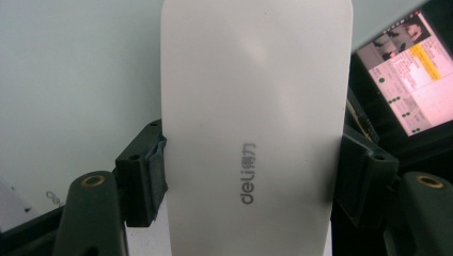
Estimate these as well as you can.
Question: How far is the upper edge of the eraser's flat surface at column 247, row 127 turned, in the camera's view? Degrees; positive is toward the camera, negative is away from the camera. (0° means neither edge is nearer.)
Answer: 11

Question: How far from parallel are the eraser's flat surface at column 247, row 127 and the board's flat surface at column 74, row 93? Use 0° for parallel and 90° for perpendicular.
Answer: 5°

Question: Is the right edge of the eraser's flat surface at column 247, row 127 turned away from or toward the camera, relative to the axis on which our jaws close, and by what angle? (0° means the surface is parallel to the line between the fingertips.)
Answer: toward the camera by 3°

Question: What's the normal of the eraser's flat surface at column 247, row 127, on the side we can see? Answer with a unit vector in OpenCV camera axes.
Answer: (-0.05, 0.19, -0.98)

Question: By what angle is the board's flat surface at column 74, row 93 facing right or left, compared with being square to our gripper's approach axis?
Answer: left by 3°

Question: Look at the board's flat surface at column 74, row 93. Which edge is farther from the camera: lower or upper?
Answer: the lower edge

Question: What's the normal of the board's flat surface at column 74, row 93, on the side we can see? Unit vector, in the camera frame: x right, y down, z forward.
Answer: (-0.04, 0.27, -0.96)

